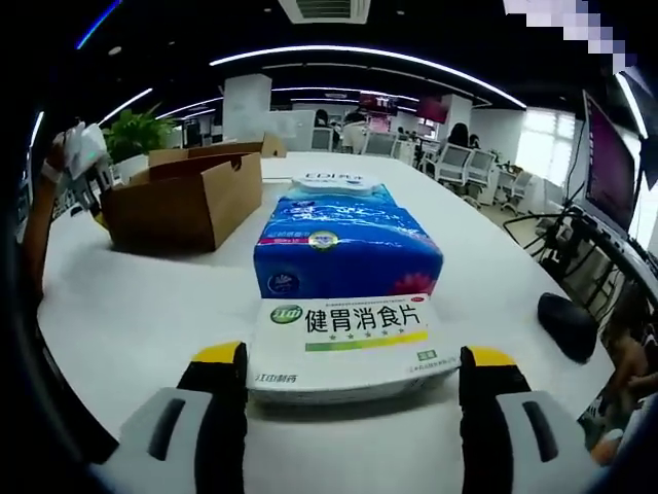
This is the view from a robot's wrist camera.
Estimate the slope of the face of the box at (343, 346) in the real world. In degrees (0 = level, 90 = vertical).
3 deg
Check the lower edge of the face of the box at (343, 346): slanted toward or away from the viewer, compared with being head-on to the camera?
Toward the viewer
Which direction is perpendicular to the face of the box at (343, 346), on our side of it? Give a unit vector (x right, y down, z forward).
[0.00, -0.87, -0.49]
